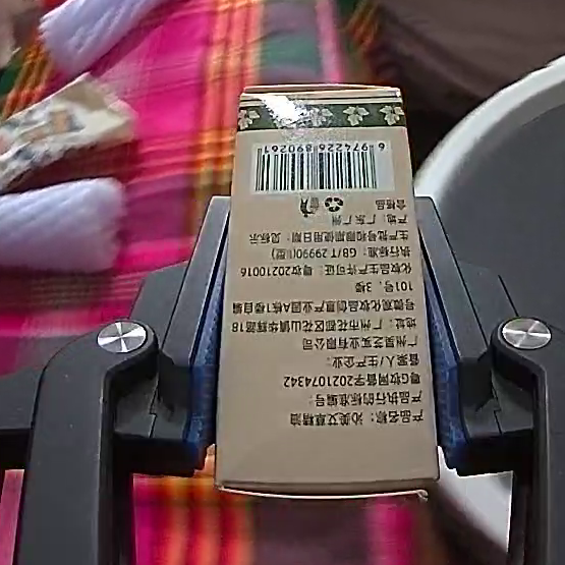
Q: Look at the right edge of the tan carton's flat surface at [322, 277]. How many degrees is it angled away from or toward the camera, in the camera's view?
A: 1 degree toward the camera.
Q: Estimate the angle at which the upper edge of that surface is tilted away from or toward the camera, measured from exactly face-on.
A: 23 degrees away from the camera.
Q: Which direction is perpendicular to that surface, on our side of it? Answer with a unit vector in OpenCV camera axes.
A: x=-0.07, y=-0.38, z=-0.92
